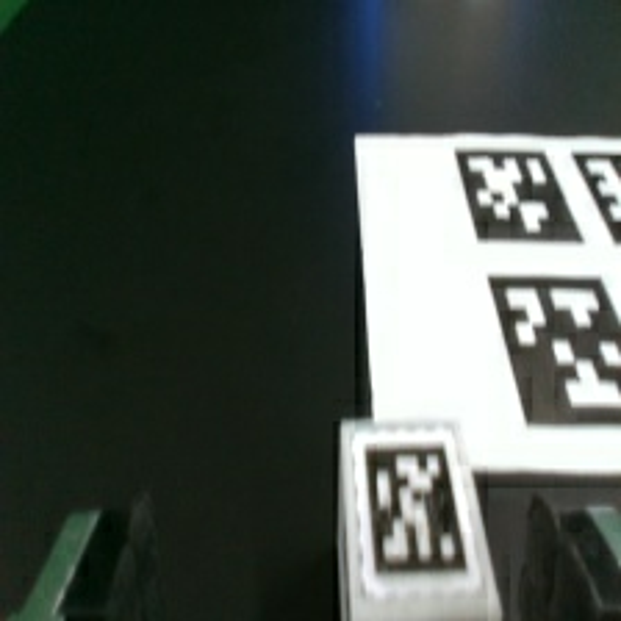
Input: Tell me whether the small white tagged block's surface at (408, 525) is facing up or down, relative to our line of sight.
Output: up
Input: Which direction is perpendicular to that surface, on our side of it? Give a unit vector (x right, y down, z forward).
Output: [-0.02, -0.77, -0.64]
